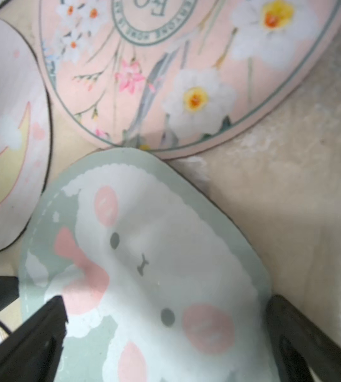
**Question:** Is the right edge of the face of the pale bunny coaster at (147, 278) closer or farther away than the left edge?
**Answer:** Closer.

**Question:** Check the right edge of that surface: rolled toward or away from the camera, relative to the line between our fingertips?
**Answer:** Toward the camera.

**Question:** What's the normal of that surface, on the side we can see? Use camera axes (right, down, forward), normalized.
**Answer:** (-0.38, 0.06, -0.92)

